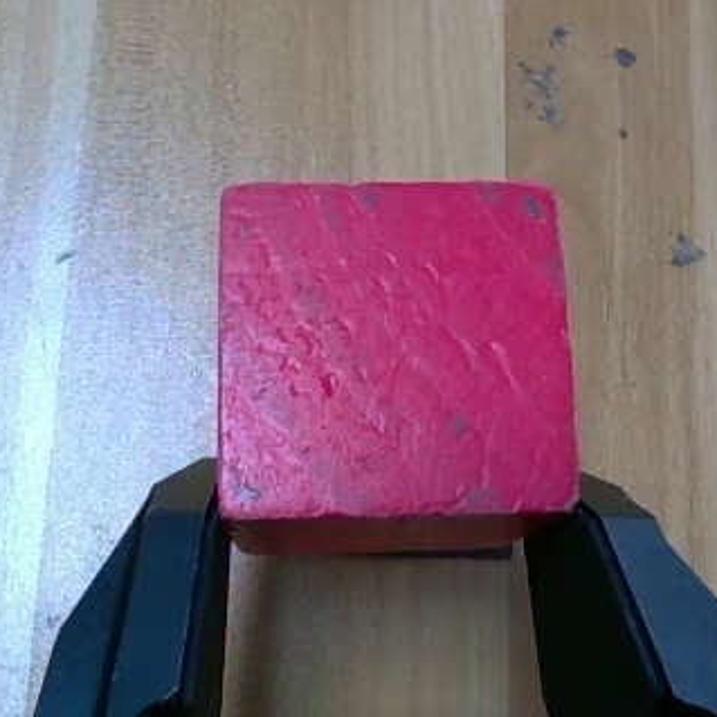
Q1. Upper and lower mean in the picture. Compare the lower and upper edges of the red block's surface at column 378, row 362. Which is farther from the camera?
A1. upper

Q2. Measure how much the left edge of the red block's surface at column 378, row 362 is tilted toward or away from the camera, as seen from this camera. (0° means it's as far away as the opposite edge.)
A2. toward by 7°

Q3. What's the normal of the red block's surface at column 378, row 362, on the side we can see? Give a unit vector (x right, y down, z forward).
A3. x=0.09, y=-0.31, z=-0.94

